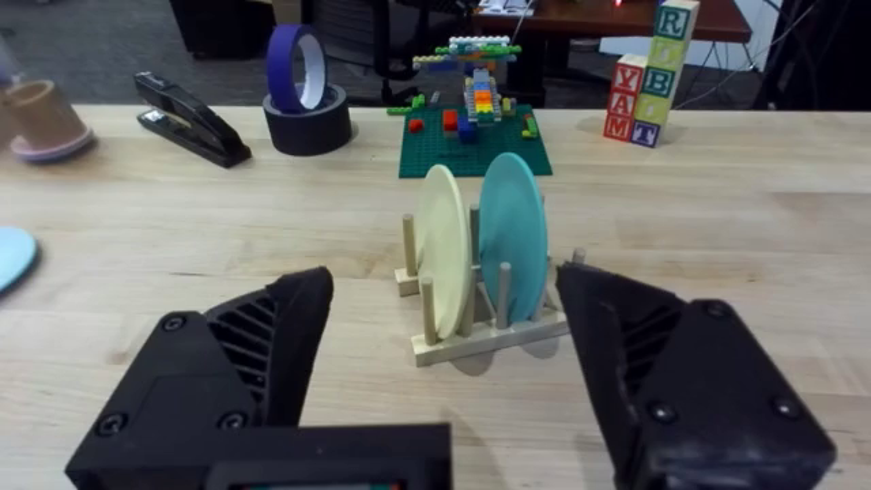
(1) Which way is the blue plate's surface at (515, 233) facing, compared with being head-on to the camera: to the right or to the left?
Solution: left
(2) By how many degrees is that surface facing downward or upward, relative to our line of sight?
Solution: down by 6 deg
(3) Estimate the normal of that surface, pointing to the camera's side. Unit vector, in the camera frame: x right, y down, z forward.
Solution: (-0.97, 0.05, -0.24)
